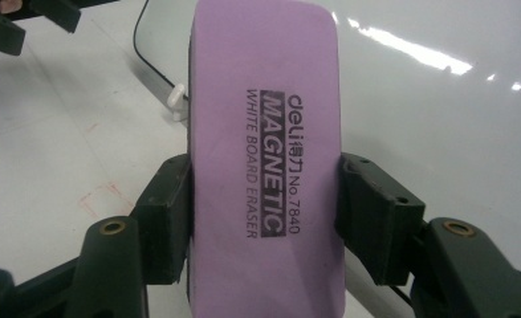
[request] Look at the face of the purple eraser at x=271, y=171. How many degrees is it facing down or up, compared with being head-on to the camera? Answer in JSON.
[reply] {"direction": "none", "degrees": 0}
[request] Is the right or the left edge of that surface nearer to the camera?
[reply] left
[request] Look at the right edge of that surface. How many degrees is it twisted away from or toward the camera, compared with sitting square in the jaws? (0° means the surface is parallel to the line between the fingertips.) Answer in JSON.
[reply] {"direction": "away", "degrees": 9}
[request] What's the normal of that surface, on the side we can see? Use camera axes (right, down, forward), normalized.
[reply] x=0.23, y=-0.05, z=-0.97
